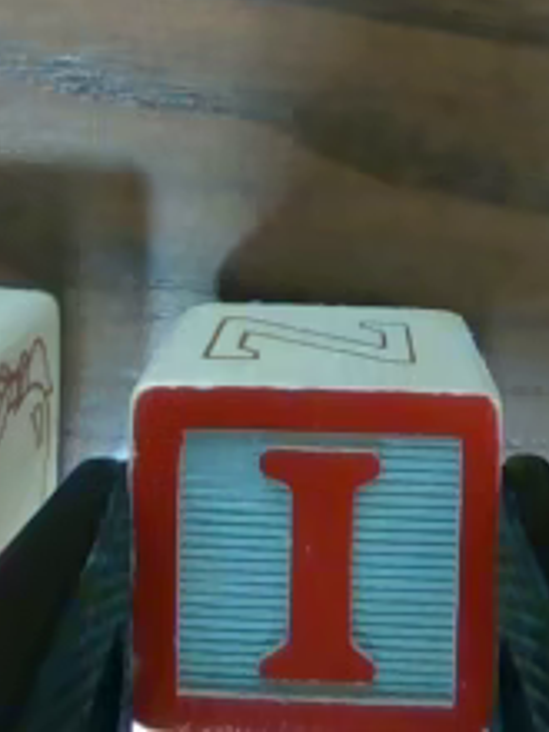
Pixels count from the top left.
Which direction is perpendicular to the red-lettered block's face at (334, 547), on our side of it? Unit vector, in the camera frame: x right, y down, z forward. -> x=-0.06, y=0.16, z=-0.99
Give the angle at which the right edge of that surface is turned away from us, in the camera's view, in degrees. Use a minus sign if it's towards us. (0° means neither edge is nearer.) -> 0
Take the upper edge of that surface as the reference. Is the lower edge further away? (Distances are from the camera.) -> yes
